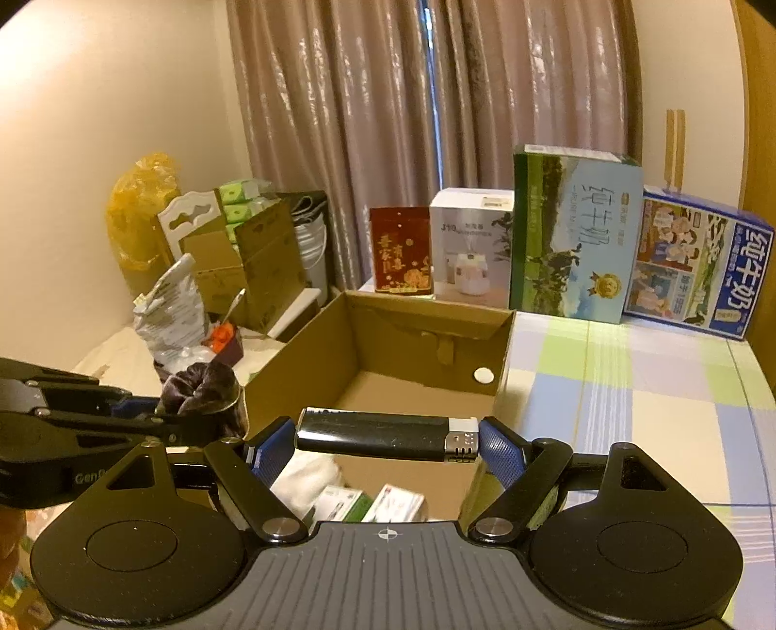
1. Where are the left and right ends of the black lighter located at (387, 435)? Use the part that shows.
(296, 424) and (478, 443)
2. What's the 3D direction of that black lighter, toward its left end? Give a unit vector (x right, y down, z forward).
x=-0.99, y=-0.07, z=0.12
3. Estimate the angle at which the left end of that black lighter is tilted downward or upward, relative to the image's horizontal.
up by 6°
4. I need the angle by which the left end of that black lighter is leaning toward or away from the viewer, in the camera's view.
away by 6°
